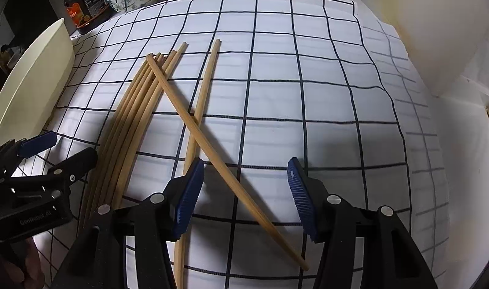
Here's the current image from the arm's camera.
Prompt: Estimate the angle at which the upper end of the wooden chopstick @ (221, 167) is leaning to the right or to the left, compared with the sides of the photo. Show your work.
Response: Ends: upper (148, 54); lower (308, 269)
Result: 37° left

